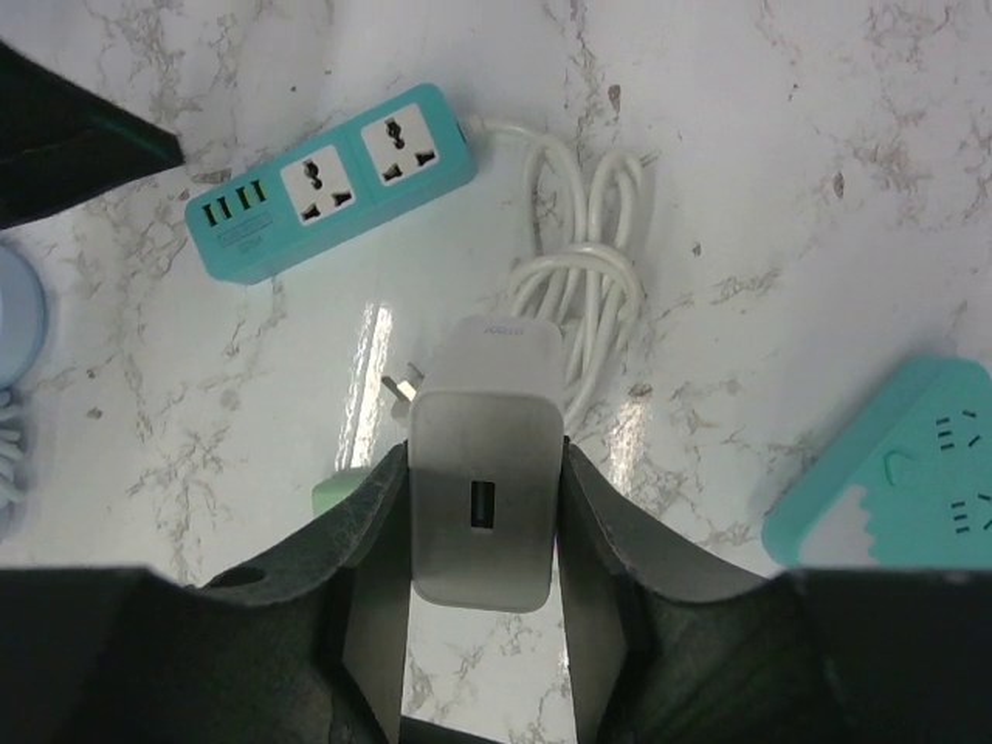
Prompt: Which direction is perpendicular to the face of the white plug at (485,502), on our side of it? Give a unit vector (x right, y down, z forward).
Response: [-0.10, 0.33, -0.94]

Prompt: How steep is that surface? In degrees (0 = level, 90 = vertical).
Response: 15°

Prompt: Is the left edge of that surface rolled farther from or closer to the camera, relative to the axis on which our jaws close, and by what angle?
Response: Farther by 6°

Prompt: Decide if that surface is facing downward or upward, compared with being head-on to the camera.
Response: Down

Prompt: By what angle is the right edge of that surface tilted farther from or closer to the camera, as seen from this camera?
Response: Closer by 8°

